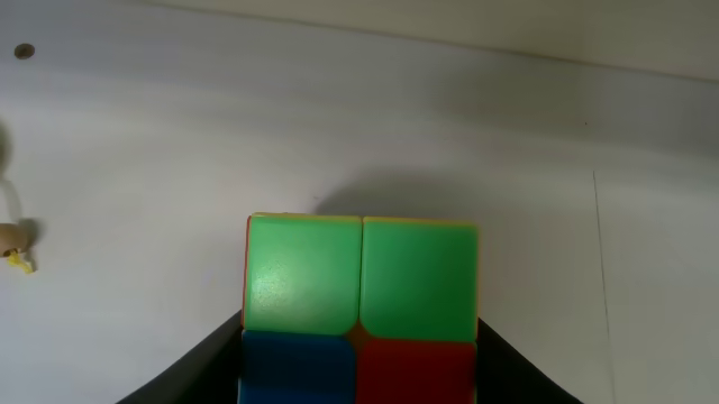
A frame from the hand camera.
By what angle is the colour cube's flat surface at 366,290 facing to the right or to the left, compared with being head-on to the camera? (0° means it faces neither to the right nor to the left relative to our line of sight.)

to the left by 1°

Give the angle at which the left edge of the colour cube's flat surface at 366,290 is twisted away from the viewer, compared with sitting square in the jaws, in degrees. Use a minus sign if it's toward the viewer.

2

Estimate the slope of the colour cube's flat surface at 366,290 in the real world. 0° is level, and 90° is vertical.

14°

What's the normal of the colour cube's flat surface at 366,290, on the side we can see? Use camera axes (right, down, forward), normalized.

x=-0.03, y=-0.13, z=-0.99

